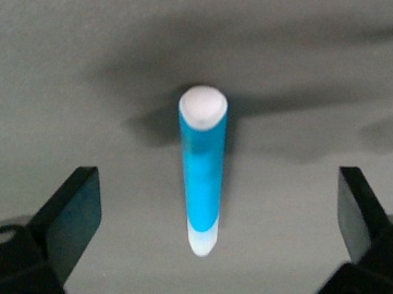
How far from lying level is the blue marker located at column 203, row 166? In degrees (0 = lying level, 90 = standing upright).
1°.

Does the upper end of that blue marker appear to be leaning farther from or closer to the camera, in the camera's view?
Closer to the camera.

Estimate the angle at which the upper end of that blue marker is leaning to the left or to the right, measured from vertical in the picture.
1° to the right.

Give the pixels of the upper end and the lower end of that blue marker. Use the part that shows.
column 204, row 86 and column 201, row 256

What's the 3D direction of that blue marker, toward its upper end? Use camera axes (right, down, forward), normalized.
x=-0.01, y=-0.50, z=-0.86

